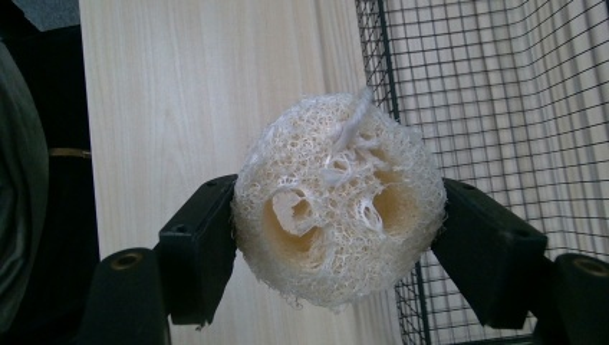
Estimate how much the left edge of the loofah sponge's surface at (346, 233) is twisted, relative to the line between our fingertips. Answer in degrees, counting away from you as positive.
-2
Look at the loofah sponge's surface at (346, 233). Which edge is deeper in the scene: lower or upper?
the lower edge
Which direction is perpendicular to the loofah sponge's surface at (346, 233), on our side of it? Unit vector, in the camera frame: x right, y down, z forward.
x=0.03, y=0.17, z=-0.98
